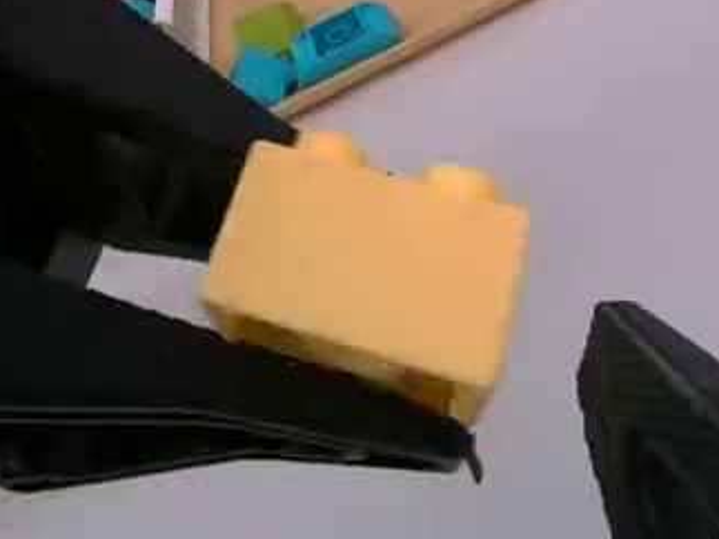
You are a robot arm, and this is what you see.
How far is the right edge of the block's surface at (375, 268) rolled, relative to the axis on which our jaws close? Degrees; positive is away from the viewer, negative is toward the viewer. -7
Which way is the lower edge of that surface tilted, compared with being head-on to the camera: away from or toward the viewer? toward the viewer
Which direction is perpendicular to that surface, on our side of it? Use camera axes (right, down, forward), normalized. x=-0.06, y=-0.29, z=-0.96
